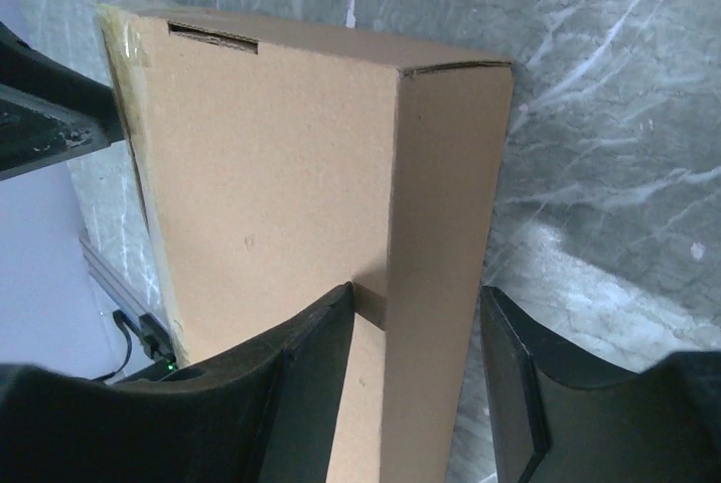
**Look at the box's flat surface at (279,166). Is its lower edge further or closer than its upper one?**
further

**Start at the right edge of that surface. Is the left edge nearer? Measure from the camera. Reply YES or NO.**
NO

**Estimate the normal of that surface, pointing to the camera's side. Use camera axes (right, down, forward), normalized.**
[-0.71, 0.32, -0.62]

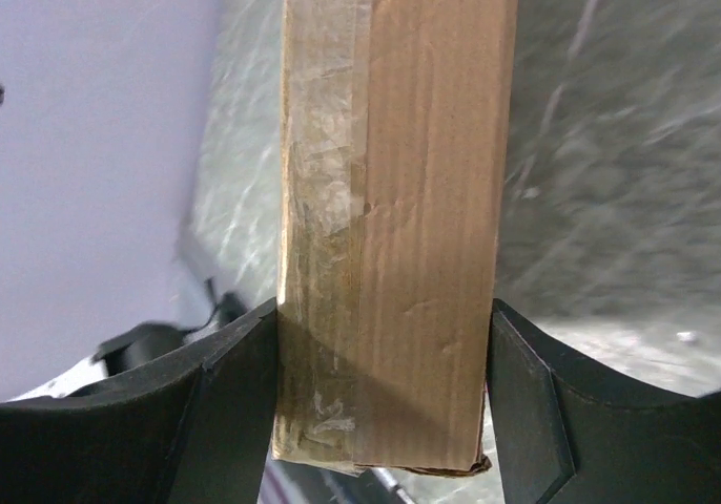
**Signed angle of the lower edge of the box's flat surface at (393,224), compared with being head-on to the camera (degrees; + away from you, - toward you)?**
1

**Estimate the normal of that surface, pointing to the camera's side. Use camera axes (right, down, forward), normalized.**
[-0.15, 0.07, -0.99]

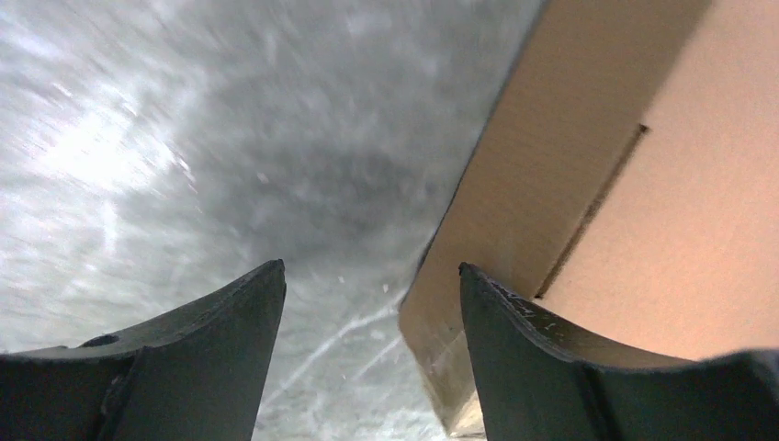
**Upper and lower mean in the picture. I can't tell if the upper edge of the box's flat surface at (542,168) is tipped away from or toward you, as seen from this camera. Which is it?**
away

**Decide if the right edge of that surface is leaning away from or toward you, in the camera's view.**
toward

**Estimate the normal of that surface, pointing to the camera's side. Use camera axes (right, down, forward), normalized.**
[-0.83, -0.17, -0.53]

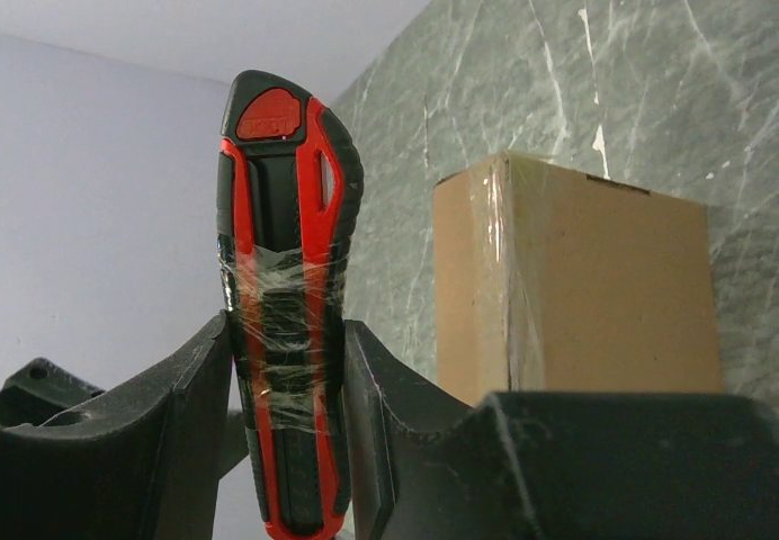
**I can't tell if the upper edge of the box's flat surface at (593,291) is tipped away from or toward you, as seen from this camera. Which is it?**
away

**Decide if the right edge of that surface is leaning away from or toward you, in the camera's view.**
away

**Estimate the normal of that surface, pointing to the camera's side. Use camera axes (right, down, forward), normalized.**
[0.58, -0.12, -0.81]

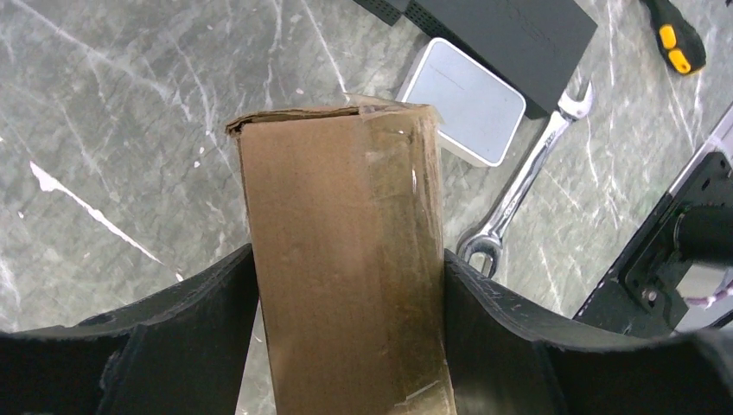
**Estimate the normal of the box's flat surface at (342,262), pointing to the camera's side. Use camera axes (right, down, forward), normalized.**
[0.17, 0.07, -0.98]

